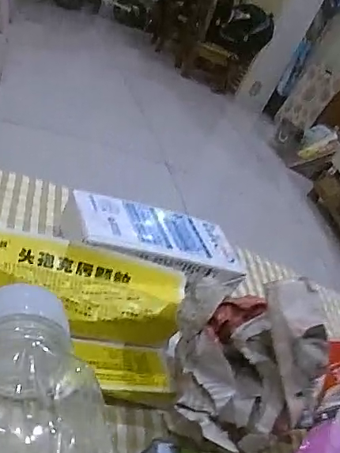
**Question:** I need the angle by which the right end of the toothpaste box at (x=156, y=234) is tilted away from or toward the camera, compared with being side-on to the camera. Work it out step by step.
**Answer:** Ends: right (x=248, y=266); left (x=62, y=209)
Axis, left to right (right, down, forward): x=0.87, y=0.27, z=0.41
Result: 24° away.

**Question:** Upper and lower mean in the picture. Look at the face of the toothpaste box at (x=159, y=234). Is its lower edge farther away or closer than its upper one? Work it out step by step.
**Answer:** Normal (right, down, forward): x=0.44, y=-0.76, z=-0.47
Result: Closer.

